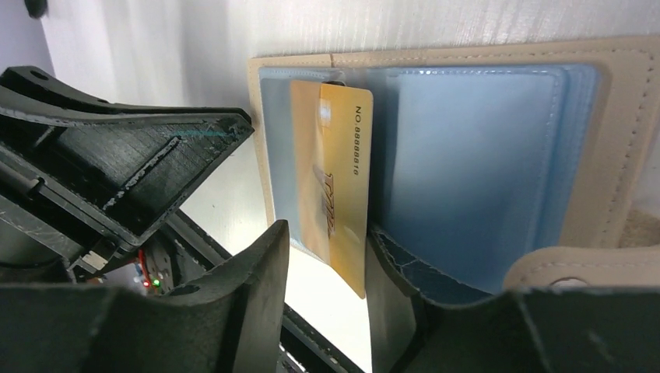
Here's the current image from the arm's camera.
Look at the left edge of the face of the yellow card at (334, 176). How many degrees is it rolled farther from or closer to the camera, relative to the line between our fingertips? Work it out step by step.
Normal (right, down, forward): [-0.81, 0.21, -0.54]
Line between the fingertips: [1.00, 0.00, 0.00]
Result: Farther by 55°.
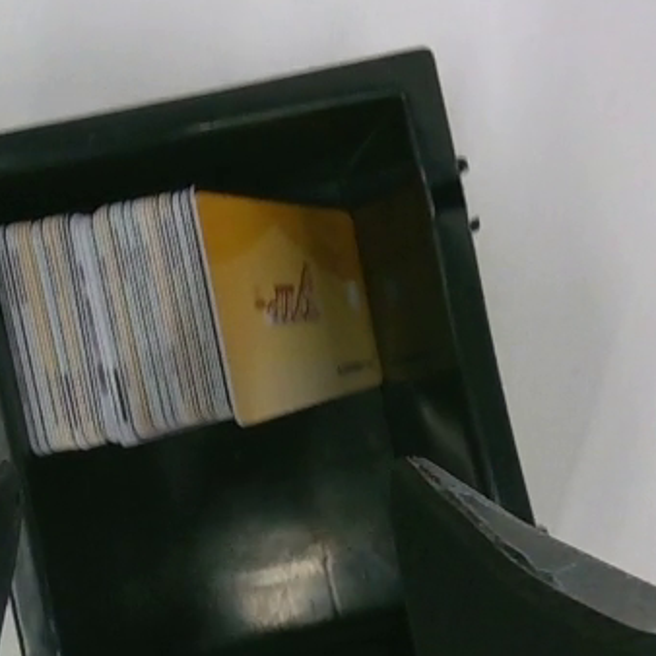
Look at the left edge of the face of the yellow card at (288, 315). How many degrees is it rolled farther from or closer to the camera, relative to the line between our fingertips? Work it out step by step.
Normal (right, down, forward): [0.87, -0.13, -0.48]
Line between the fingertips: [0.99, 0.00, 0.14]
Result: Closer by 52°.
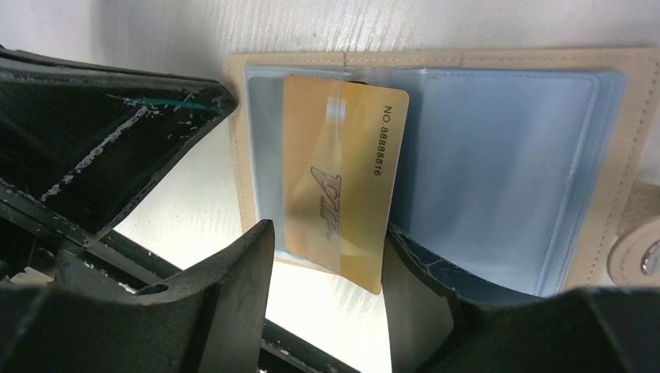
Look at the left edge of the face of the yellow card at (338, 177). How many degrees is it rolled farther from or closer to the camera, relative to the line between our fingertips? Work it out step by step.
Normal (right, down, forward): [-0.51, 0.29, -0.81]
Line between the fingertips: [1.00, 0.00, 0.00]
Result: Farther by 31°.
